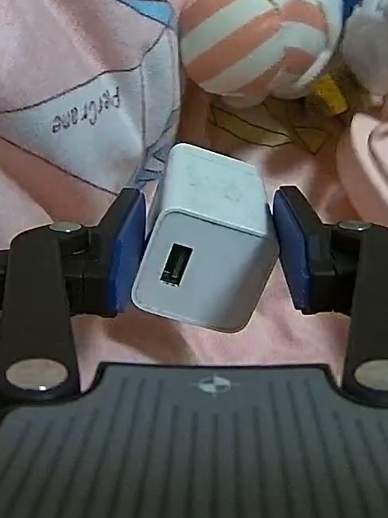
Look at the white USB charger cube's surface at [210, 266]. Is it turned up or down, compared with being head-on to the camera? down
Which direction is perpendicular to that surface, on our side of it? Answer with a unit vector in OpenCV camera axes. (0.03, 0.48, -0.88)
